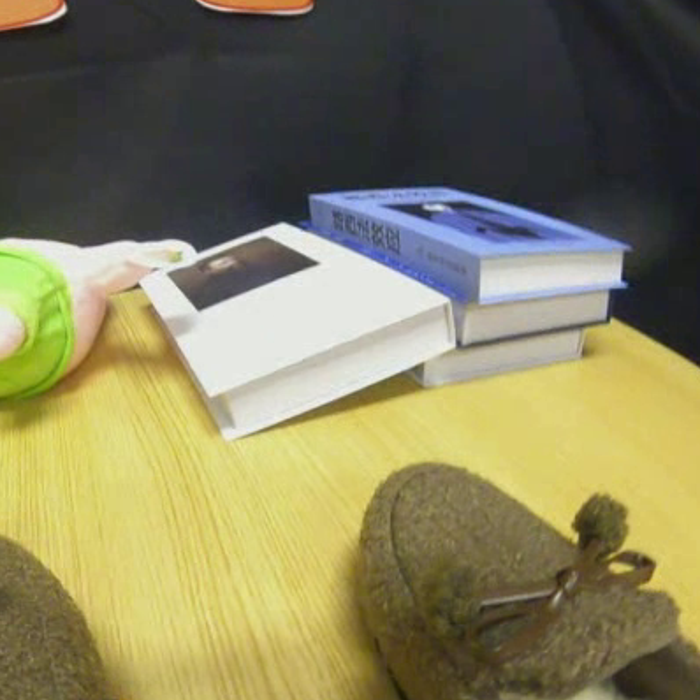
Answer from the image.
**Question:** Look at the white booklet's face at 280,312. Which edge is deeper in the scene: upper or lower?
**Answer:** The upper edge

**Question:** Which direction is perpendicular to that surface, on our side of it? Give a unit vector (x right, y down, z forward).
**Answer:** (-0.19, -0.83, -0.53)

